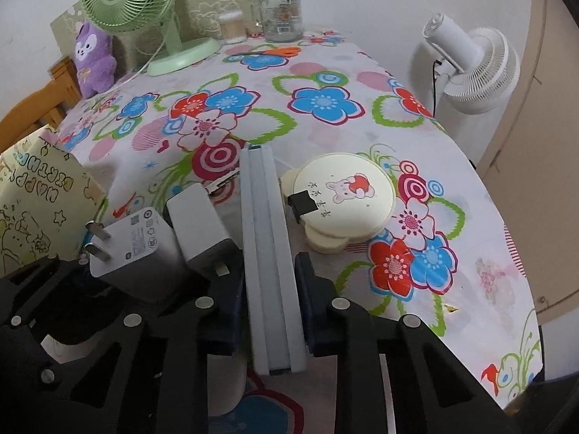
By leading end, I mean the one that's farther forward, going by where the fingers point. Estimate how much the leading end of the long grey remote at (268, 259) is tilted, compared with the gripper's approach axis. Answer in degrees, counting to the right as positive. -7
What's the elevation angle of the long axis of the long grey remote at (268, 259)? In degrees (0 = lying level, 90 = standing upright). 1 deg.
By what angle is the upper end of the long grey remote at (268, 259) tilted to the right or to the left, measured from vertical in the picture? To the left by 6 deg.
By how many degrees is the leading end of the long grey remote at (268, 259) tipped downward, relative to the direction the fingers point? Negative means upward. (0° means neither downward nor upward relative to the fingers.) -37
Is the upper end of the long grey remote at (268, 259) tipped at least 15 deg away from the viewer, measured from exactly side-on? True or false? True.
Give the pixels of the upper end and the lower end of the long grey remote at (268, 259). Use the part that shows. (257, 143) and (281, 374)
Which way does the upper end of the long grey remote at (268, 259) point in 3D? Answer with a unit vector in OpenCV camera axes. [-0.14, -0.82, 0.55]
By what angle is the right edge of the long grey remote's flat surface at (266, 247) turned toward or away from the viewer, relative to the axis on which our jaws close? Toward the viewer by 4 deg.
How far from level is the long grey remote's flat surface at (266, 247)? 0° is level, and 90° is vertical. 4 deg.
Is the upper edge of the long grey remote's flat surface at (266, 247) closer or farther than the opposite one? Farther.
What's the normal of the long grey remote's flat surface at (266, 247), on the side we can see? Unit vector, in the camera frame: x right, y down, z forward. [0.00, -0.55, -0.83]
